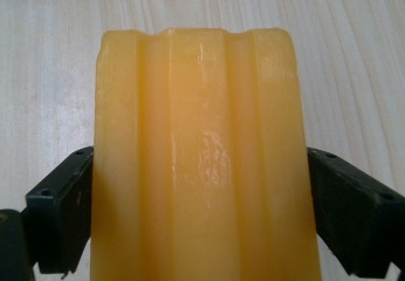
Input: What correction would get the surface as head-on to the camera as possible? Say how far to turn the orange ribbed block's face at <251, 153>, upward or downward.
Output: Turn it 7° downward.
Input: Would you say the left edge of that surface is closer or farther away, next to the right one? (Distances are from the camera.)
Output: Closer.
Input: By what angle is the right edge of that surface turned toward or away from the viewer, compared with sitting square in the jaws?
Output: 1° toward the viewer.
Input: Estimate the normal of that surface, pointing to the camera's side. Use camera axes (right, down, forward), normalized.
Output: [0.10, -0.16, -0.98]
